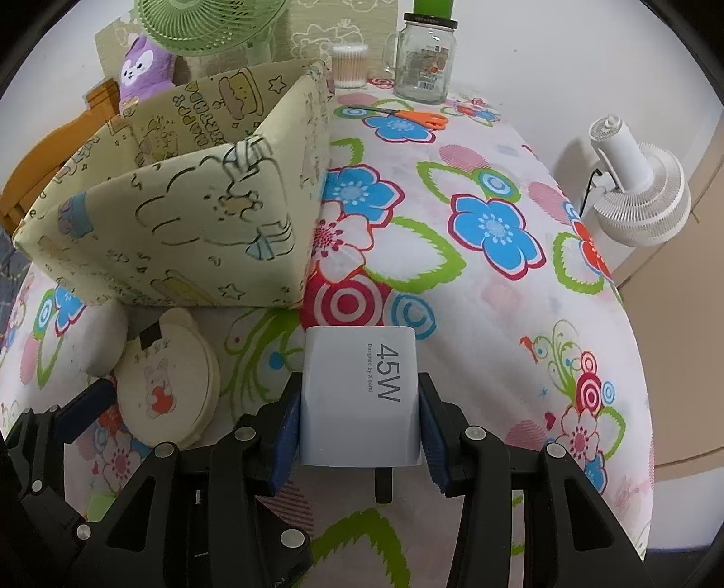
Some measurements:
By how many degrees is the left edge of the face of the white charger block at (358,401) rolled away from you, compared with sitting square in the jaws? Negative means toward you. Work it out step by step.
Normal (right, down, forward): [-0.02, -0.49, -0.87]
Line between the fingertips: [1.00, 0.00, 0.01]
Result: 2
